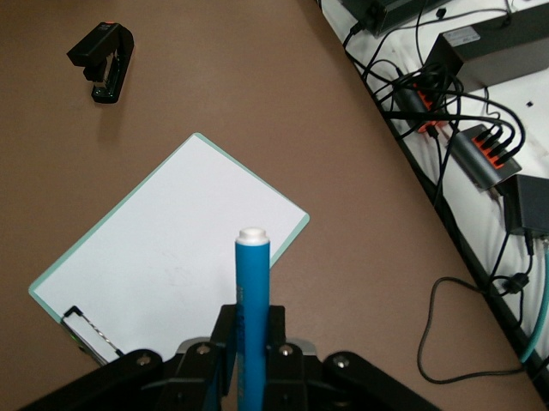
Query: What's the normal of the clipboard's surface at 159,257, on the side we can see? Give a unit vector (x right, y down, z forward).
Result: [0.03, -0.38, -0.92]
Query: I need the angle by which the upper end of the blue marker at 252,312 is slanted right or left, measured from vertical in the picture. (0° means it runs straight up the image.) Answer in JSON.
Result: {"direction": "right", "degrees": 2}
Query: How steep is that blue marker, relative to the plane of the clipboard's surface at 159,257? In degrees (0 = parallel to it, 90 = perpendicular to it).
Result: 24 deg
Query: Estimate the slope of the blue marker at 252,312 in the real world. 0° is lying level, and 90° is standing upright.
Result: 24 deg
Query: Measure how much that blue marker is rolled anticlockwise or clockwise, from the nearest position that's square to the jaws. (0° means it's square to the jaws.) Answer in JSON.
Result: {"direction": "clockwise", "degrees": 3}
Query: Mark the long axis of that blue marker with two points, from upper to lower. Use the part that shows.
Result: 255,227 and 249,410
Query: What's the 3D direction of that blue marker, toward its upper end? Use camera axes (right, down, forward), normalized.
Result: [0.03, -1.00, -0.03]
